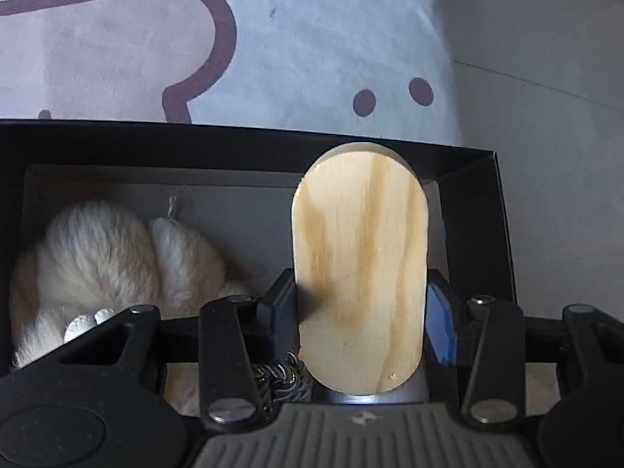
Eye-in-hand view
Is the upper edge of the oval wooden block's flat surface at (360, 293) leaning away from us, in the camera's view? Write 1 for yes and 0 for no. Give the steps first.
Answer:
Normal (right, down, forward): [-0.10, 0.19, -0.98]
Result: 0
